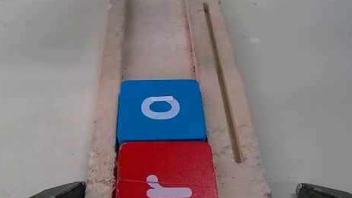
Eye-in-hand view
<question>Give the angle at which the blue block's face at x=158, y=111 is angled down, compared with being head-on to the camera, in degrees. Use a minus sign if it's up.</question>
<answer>-43</answer>
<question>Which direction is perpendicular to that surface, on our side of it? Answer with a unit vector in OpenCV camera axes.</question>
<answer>x=0.04, y=-0.71, z=-0.70</answer>
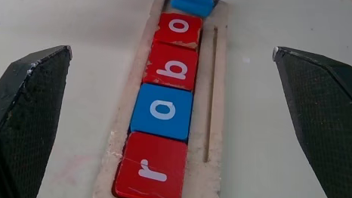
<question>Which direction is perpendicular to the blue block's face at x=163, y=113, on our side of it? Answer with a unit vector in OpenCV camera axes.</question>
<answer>x=0.08, y=-0.56, z=-0.82</answer>
